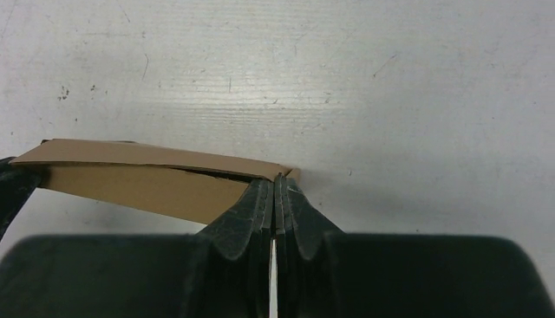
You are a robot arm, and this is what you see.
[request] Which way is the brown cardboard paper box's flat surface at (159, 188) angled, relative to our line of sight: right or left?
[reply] Left.
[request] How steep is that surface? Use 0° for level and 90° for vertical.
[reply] 24°.
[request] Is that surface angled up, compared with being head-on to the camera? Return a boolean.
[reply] False
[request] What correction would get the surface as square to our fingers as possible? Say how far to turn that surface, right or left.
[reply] Turn it right by 13°.
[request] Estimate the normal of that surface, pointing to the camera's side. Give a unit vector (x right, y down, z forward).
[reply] x=-0.19, y=0.45, z=-0.87
